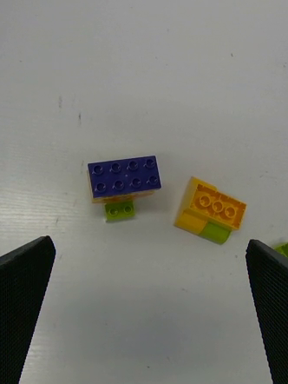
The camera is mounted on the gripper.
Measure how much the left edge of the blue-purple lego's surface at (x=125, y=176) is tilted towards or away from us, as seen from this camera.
towards us by 9 degrees
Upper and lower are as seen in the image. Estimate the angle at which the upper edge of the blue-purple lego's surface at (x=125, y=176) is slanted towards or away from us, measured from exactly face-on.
away from us by 10 degrees
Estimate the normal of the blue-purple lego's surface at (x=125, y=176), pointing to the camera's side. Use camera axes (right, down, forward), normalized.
[0.20, -0.14, -0.97]
